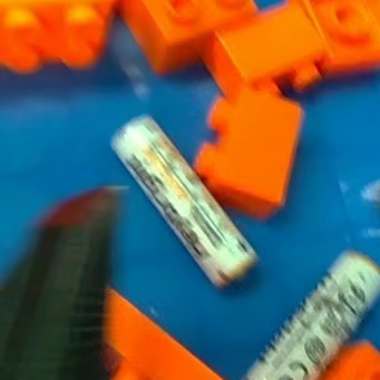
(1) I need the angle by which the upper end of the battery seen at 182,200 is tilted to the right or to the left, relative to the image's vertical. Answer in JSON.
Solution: {"direction": "left", "degrees": 38}
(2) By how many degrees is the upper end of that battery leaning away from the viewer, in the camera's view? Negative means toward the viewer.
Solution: 5
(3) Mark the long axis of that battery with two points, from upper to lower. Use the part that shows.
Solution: 125,125 and 241,276
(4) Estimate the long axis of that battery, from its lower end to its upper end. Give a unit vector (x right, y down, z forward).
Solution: (-0.61, -0.79, 0.09)
